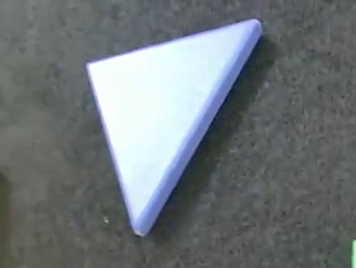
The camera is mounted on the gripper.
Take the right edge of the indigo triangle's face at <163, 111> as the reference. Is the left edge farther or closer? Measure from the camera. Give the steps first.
Normal (right, down, forward): (-0.25, -0.25, -0.94)
Result: Farther

